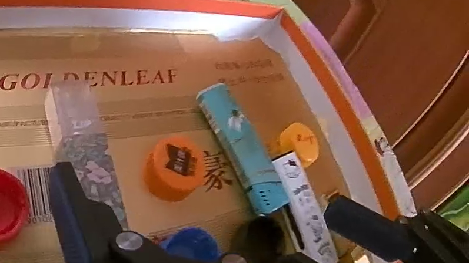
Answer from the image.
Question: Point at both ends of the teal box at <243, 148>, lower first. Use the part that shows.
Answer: <275, 212> and <206, 87>

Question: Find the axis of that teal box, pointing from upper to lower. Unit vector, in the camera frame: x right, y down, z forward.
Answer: [0.52, 0.82, -0.23]

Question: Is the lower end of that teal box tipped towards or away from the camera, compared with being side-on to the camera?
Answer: towards the camera

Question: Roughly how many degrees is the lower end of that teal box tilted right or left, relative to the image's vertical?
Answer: right by 29°

